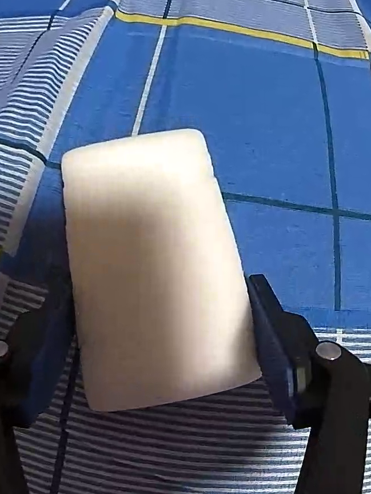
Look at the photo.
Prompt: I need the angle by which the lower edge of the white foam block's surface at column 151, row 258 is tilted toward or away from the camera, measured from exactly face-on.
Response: 18° toward

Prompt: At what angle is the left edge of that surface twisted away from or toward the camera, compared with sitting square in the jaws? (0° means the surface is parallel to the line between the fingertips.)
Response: 2° away

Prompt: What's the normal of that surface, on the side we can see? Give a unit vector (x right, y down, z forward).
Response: x=0.03, y=-0.34, z=-0.94

